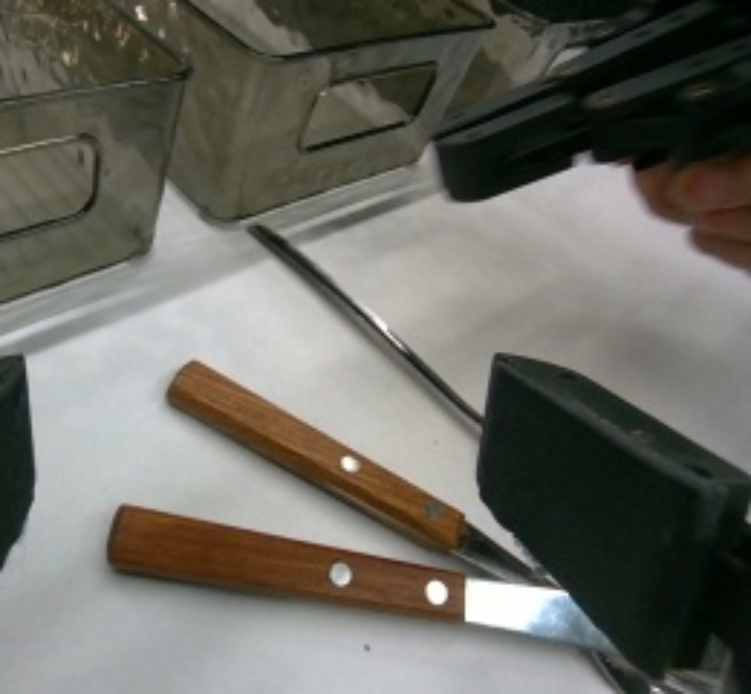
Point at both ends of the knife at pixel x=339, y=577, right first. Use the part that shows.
x=613, y=624 and x=110, y=537
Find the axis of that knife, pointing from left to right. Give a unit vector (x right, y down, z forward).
x=0.92, y=0.20, z=0.34
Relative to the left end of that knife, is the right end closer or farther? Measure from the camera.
farther
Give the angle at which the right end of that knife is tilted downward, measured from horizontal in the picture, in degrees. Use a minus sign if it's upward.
10
